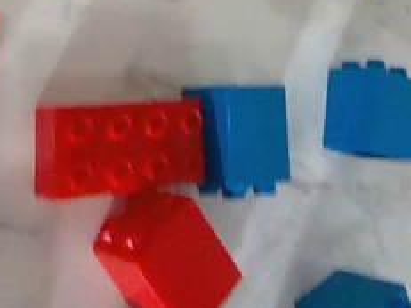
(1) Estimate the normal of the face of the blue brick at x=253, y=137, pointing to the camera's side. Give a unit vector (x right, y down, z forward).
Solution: (0.57, 0.06, -0.82)
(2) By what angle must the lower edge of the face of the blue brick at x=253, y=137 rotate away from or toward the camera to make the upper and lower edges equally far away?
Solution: turn it 3° toward the camera
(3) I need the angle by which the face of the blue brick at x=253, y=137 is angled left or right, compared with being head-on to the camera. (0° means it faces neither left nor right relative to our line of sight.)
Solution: 39° right
